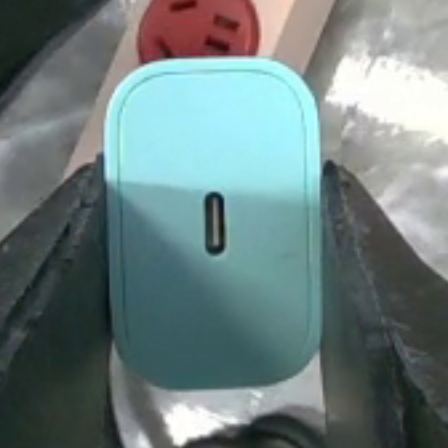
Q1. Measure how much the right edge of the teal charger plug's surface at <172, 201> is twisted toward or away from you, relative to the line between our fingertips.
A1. Away by 3°

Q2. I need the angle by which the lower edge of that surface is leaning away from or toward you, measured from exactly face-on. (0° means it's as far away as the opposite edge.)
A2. Away by 9°

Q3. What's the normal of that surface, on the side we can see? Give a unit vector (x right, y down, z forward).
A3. (0.01, 0.18, -0.98)

